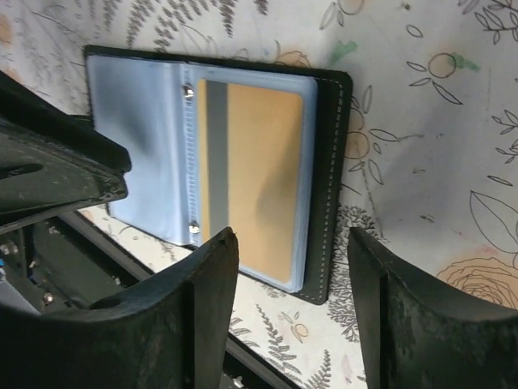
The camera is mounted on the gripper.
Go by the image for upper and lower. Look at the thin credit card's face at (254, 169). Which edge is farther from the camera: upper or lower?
Lower.
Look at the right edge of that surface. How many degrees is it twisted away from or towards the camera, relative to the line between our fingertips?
30° towards.
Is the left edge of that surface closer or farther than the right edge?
Farther.
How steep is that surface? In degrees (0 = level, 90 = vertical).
1°.
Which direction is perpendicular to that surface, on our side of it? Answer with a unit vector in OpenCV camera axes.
(-0.58, 0.32, -0.75)
